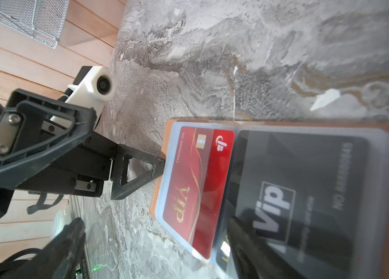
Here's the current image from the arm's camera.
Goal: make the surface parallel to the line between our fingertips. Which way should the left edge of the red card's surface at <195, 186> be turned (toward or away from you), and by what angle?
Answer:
Turn it 55 deg toward me.
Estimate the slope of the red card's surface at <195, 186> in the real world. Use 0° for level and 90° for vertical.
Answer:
2 deg.
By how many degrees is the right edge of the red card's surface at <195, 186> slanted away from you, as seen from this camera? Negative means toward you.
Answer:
-41
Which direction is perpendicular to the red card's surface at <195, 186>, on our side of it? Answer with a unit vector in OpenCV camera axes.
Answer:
[-0.66, -0.19, -0.72]
